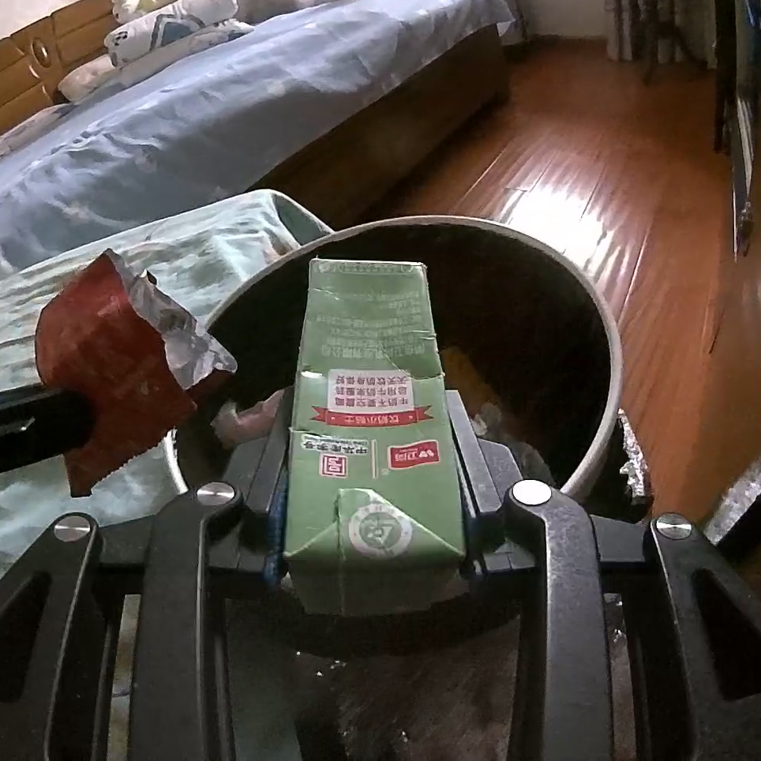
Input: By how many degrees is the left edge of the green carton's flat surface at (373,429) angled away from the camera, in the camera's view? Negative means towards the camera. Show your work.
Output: Normal (right, down, forward): [0.02, -0.59, -0.81]
Result: -1
